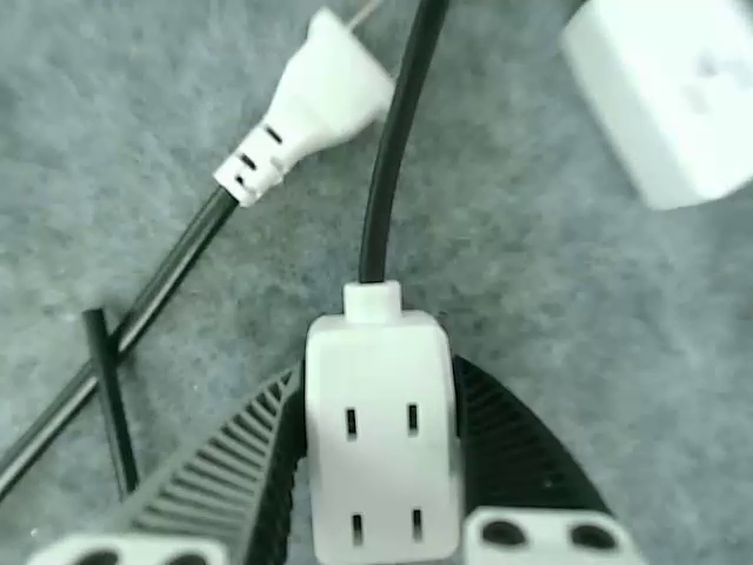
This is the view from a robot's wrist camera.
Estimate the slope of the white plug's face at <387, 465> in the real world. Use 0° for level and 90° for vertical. 8°.
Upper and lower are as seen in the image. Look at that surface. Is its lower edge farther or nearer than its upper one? Farther.
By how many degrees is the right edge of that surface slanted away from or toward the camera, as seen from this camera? 3° away from the camera.
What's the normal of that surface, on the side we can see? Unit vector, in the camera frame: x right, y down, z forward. x=0.03, y=0.08, z=-1.00
